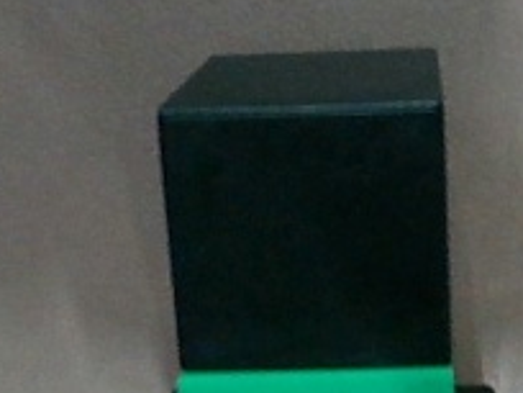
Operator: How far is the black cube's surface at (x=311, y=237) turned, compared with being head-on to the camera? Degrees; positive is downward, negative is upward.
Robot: 19
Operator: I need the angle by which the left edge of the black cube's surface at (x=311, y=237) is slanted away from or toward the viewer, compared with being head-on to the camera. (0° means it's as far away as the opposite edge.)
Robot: 6° away
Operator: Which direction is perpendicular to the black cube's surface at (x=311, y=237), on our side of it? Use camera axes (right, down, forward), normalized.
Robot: [-0.15, 0.28, -0.95]
